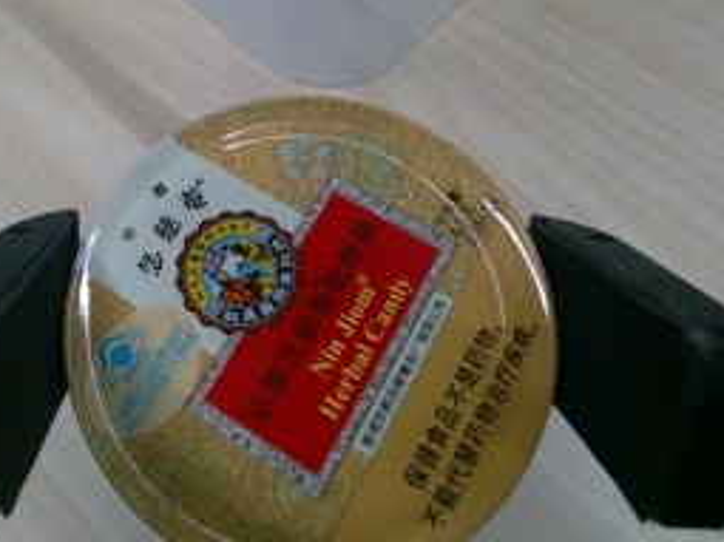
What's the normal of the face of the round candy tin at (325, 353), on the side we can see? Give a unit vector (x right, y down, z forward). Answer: x=0.20, y=-0.12, z=-0.97
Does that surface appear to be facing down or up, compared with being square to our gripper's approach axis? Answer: Up
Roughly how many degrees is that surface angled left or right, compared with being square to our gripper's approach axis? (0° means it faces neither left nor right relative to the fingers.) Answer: 0°
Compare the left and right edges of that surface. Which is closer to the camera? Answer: The left edge
